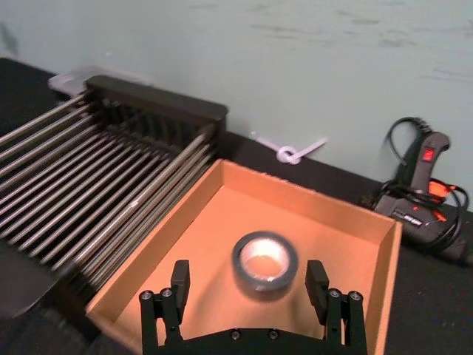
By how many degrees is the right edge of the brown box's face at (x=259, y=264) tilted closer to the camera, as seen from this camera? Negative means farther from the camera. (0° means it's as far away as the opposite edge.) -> -3
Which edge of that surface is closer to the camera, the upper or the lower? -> the lower edge
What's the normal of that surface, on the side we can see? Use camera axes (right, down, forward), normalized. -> x=-0.01, y=-0.74, z=-0.67
